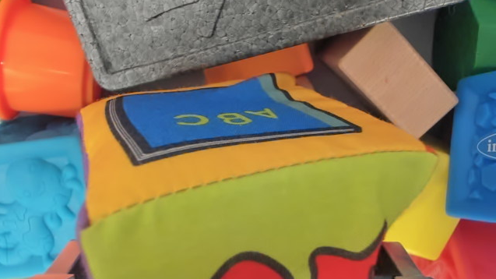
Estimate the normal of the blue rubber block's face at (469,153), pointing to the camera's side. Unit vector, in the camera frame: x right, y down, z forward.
[-0.88, -0.16, -0.45]
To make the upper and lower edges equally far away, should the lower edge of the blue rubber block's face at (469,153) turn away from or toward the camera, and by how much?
turn it 10° away from the camera
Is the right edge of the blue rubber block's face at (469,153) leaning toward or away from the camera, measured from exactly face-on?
toward the camera
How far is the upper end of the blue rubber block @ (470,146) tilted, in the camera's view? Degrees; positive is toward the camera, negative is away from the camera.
-8
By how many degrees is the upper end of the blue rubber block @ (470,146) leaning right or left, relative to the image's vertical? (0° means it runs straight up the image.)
3° right
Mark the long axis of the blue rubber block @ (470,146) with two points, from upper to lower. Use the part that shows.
(474,72) and (466,219)
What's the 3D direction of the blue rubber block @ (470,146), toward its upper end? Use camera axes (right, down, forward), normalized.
[0.11, -0.99, 0.12]
